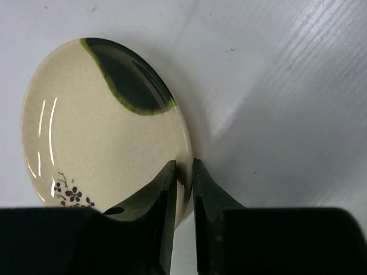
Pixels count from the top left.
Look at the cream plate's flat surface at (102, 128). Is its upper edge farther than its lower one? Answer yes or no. No
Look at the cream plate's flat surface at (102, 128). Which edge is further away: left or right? Left
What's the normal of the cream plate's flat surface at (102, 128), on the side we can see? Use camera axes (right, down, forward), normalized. x=-0.39, y=0.18, z=-0.90
